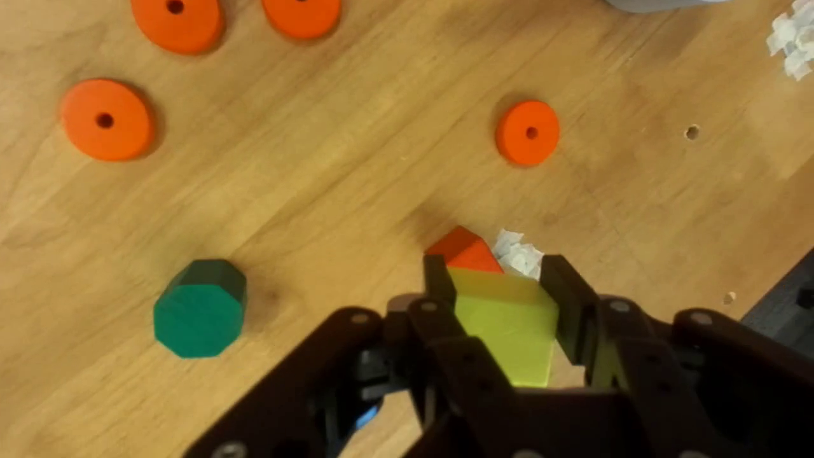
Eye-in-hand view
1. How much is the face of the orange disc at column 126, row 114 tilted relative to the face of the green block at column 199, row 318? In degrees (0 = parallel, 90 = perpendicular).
3°
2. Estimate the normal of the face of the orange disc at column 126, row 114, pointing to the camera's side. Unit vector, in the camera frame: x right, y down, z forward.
x=0.21, y=0.23, z=-0.95
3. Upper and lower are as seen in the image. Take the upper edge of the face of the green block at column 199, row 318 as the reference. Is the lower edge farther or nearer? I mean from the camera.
farther
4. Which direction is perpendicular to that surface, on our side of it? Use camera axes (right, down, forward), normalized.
x=0.26, y=0.24, z=-0.93
